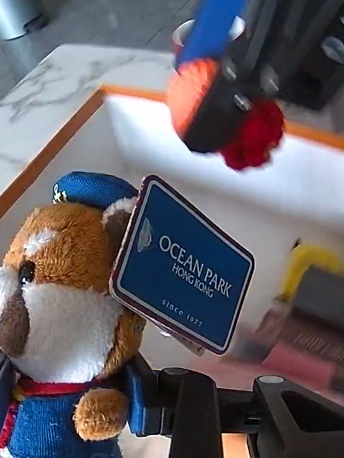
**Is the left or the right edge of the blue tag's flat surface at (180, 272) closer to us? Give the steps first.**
Normal (right, down, forward): x=0.70, y=-0.07, z=-0.71
Result: The left edge.

